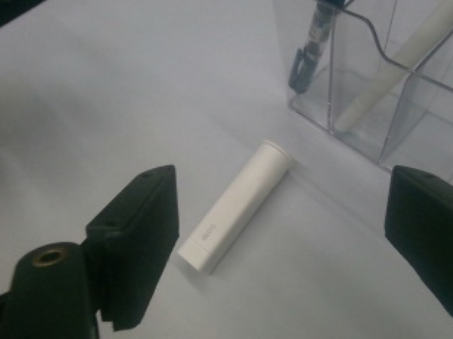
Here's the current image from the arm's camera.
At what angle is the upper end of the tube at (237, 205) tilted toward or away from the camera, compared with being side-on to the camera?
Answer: 8 degrees away
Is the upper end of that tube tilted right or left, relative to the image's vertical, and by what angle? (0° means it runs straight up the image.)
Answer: 38 degrees right
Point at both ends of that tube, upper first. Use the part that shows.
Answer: (281, 148) and (191, 266)
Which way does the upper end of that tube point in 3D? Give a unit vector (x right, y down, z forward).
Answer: (0.62, -0.76, 0.19)
